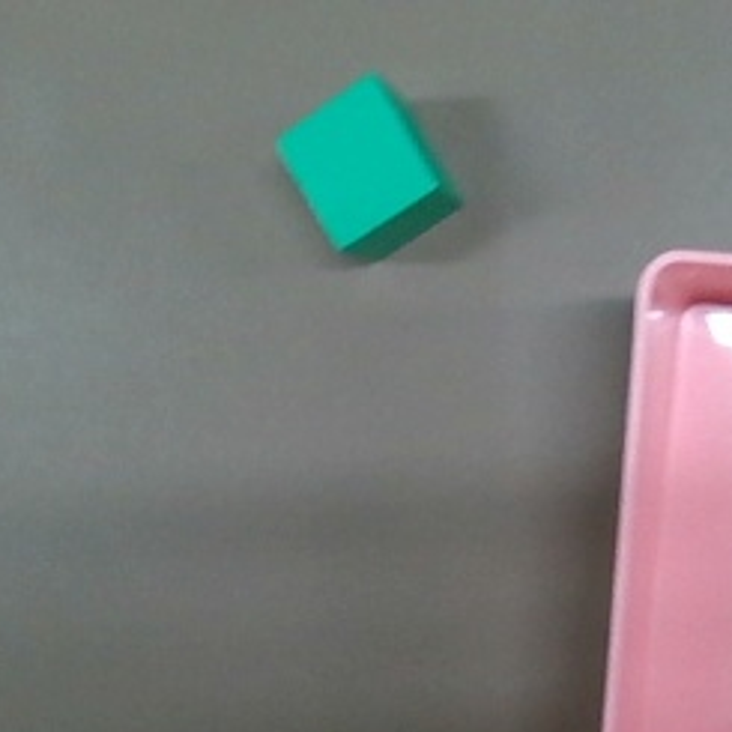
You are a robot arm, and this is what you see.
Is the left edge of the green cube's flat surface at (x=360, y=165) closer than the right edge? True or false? False
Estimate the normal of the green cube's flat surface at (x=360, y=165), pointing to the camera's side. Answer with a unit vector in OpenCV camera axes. [-0.29, 0.03, -0.96]
